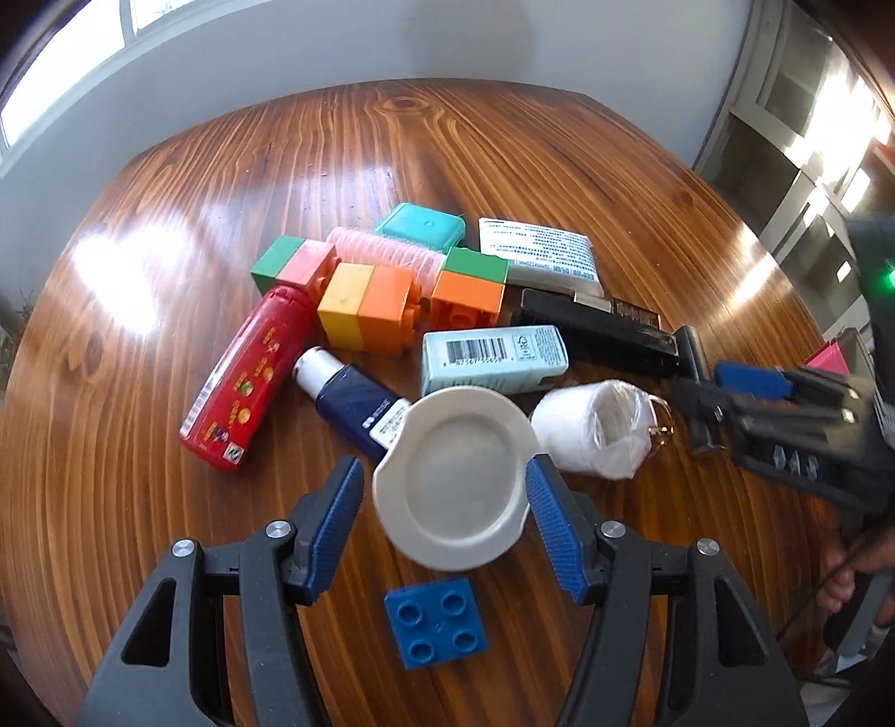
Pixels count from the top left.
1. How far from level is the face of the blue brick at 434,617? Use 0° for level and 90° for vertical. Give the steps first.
Normal (right, down, forward): [0.04, -0.53, -0.85]
Up: [0.08, -0.50, -0.86]
Result: 3 deg
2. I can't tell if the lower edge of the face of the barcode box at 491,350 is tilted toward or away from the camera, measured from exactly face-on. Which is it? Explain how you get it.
Normal (right, down, forward): [0.08, -0.44, -0.89]
Result: Toward the camera
